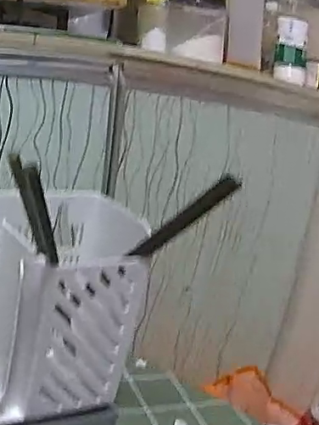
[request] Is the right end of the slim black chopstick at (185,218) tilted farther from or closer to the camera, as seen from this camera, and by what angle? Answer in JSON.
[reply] {"direction": "closer", "degrees": 16}
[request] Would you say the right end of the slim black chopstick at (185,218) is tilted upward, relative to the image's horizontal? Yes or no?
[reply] Yes.
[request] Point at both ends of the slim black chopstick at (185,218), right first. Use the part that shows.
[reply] (237,177) and (131,259)
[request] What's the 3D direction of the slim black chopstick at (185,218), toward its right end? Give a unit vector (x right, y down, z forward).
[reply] [0.75, -0.59, -0.30]
